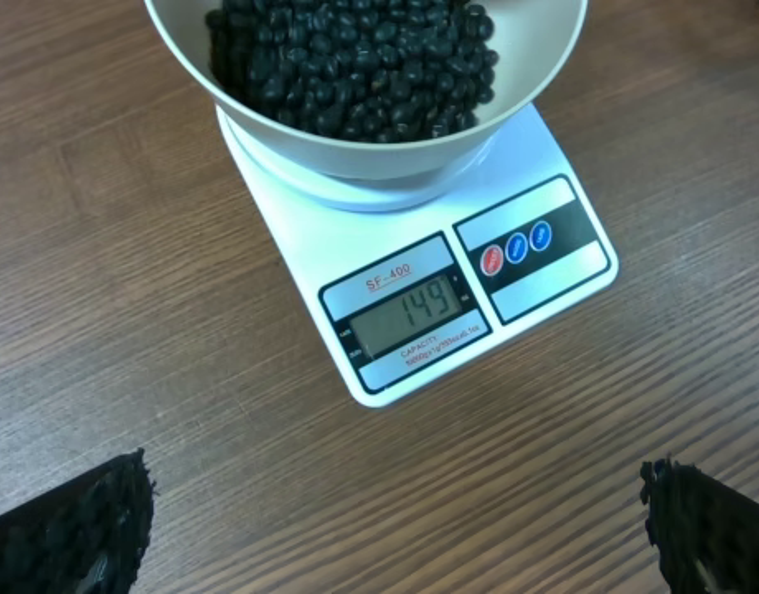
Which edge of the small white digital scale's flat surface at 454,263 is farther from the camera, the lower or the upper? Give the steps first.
Normal (right, down, forward): [0.09, -0.13, -0.99]
Result: upper
